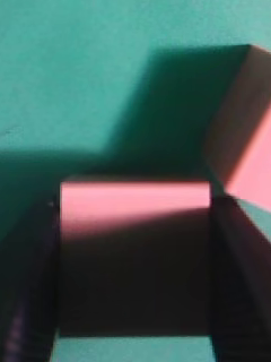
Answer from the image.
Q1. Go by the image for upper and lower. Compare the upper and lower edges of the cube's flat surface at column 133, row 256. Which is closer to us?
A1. The upper edge.

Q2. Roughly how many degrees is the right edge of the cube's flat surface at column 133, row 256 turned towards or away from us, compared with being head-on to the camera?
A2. Away from us by 2°.

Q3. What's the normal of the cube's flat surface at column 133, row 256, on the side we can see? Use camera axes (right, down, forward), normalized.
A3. [0.03, 0.15, -0.99]

